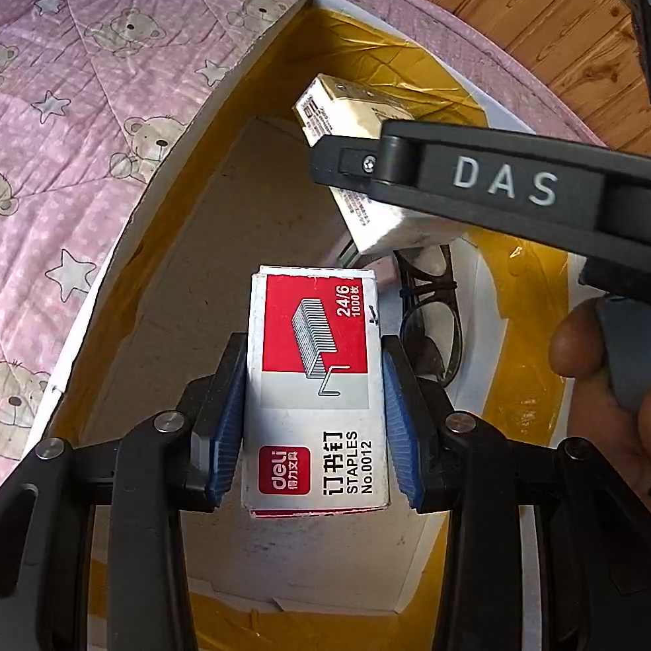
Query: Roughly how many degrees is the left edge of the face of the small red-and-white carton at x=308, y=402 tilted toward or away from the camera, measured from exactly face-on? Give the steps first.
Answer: Normal (right, down, forward): [0.10, -0.31, -0.95]
Result: Toward the camera by 4°
